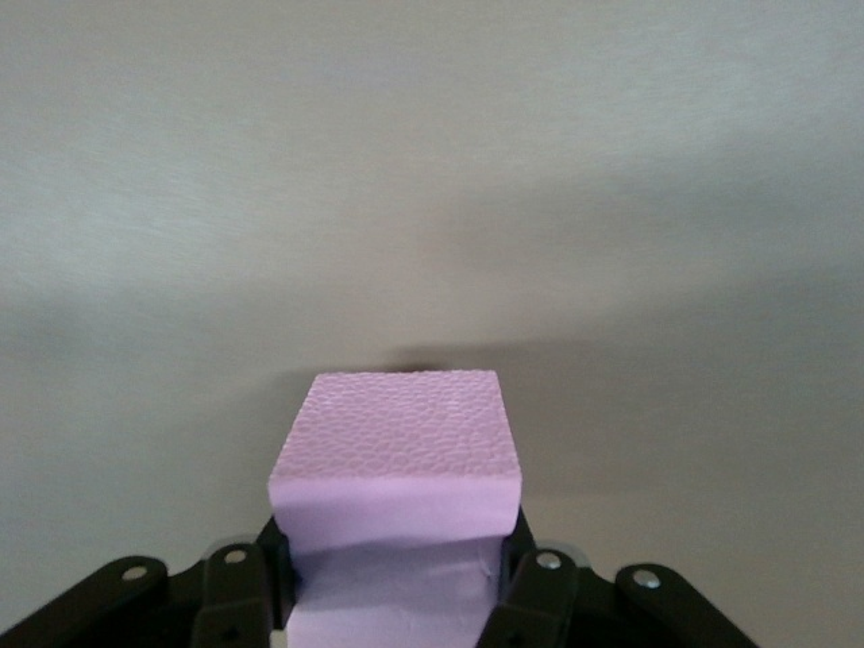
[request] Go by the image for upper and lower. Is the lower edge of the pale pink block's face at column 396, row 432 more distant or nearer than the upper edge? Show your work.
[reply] Normal (right, down, forward): (0.02, -0.94, -0.34)
Result: Nearer
